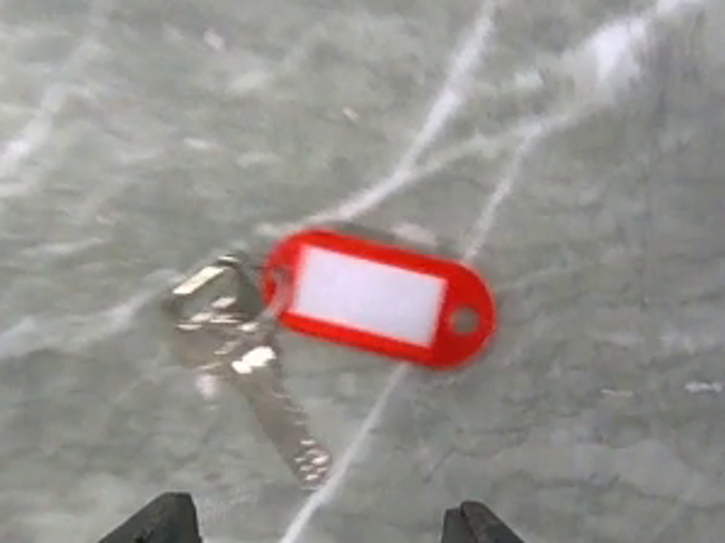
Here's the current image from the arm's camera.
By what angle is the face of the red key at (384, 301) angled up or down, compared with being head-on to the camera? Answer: Up by 1°.
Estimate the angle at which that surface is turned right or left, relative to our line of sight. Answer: Left by 3°.
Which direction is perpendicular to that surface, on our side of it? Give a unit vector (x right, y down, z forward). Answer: [-0.07, -0.05, -1.00]
